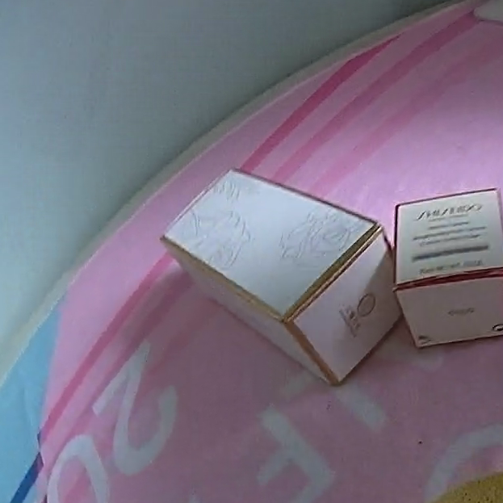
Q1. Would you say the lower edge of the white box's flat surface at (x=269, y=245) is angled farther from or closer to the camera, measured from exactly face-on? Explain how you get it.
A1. Normal (right, down, forward): x=-0.49, y=-0.65, z=-0.58
Result: Closer to the camera.

